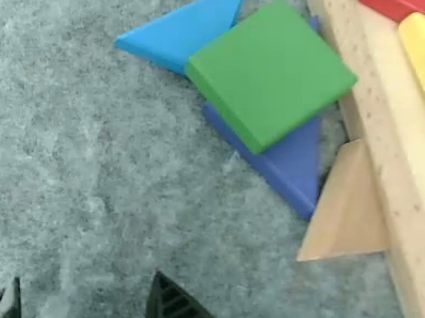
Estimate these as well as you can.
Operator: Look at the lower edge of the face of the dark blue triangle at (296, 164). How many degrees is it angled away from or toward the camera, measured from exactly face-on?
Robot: 20° toward the camera
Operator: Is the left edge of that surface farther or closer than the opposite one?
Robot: closer
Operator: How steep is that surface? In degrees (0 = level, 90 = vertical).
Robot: 1°
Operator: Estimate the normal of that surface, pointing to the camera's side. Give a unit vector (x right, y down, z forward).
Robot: [0.22, -0.33, -0.92]
